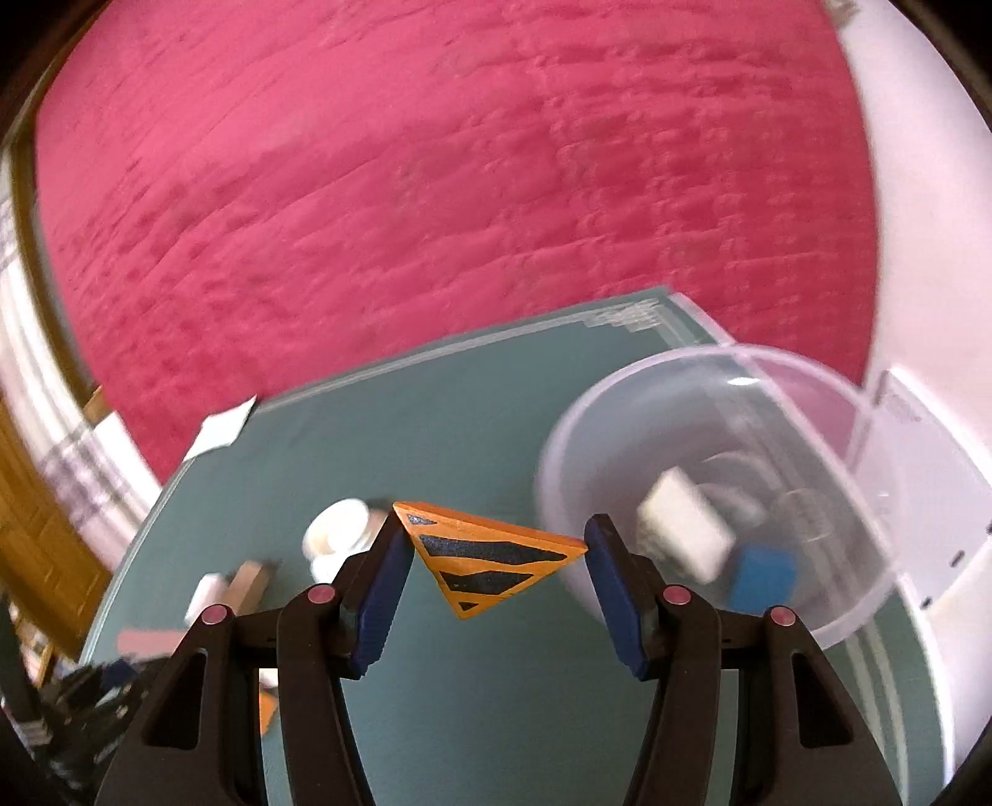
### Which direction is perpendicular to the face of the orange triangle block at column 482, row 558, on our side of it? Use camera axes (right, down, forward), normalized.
x=-0.16, y=0.20, z=-0.97

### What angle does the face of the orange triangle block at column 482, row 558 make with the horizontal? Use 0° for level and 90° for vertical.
66°

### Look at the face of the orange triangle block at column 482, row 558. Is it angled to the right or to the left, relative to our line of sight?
to the left

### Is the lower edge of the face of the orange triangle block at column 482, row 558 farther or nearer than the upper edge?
farther

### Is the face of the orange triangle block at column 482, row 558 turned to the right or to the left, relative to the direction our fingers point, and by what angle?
to the left by 9°

